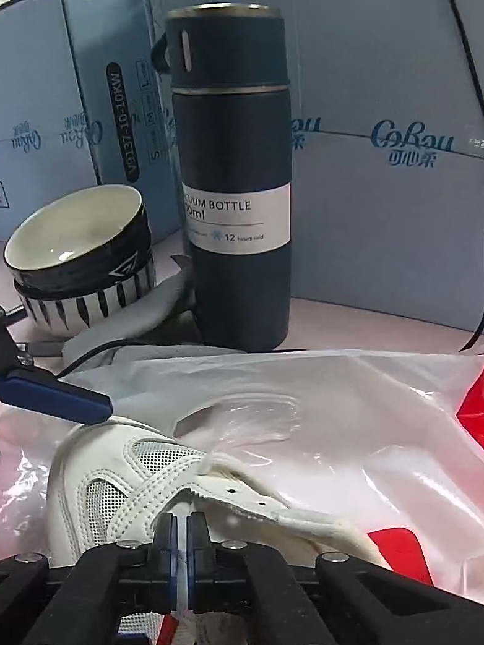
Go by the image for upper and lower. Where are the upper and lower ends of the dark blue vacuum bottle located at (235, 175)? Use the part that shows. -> (219, 3) and (243, 352)
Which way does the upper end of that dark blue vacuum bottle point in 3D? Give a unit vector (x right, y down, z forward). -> [-0.02, -0.82, -0.57]
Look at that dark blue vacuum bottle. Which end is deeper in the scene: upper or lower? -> The lower end.
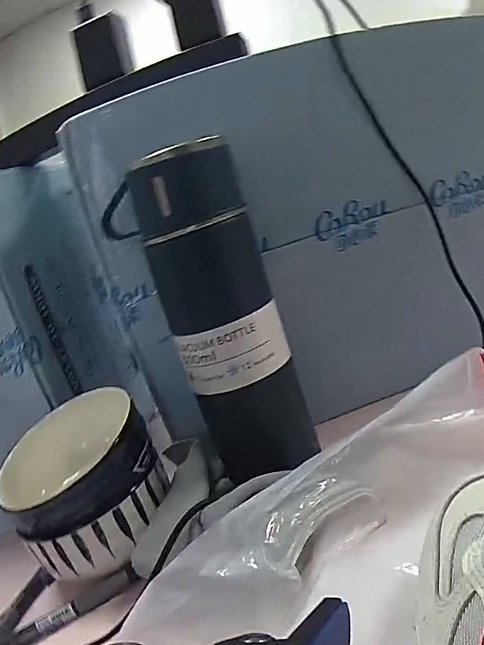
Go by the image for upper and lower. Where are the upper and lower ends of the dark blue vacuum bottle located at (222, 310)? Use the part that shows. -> (175, 145) and (279, 474)
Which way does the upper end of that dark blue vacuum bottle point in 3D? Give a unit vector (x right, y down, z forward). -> [-0.31, -0.93, -0.22]
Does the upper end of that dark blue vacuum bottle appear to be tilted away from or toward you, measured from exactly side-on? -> Toward me.
